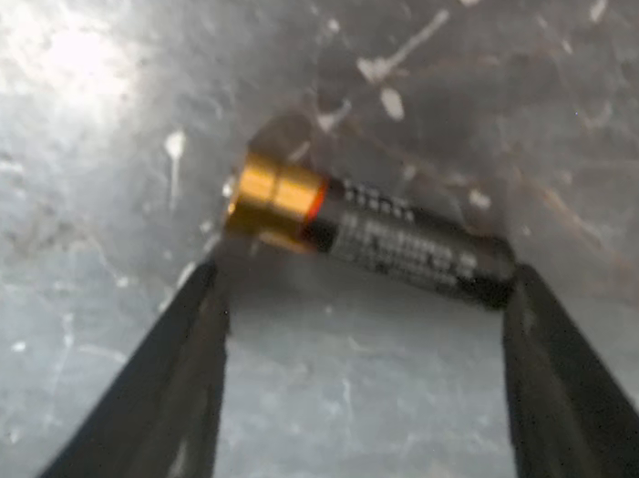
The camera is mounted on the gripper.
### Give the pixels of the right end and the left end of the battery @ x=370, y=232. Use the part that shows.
x=513, y=282 and x=234, y=185

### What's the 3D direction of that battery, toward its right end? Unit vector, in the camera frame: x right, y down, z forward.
[0.94, 0.29, 0.20]

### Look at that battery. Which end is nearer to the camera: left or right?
Left.

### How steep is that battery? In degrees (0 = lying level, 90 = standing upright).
2 degrees.

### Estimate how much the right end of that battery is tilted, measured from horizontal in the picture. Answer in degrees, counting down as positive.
19

